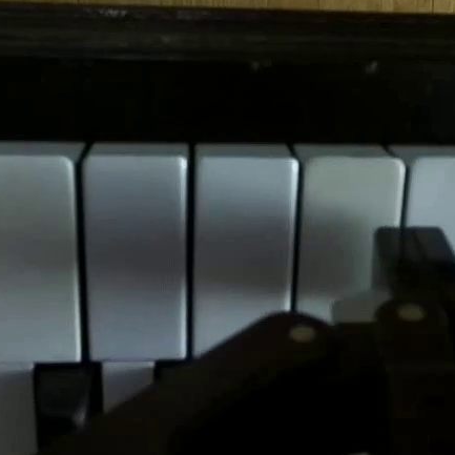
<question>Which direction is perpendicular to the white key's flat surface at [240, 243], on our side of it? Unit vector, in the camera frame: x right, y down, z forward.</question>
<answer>(0.06, 0.31, -0.95)</answer>
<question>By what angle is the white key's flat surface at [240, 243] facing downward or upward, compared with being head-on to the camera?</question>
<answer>down by 19°</answer>
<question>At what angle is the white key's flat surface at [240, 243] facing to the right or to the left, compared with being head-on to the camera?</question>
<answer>right by 4°</answer>
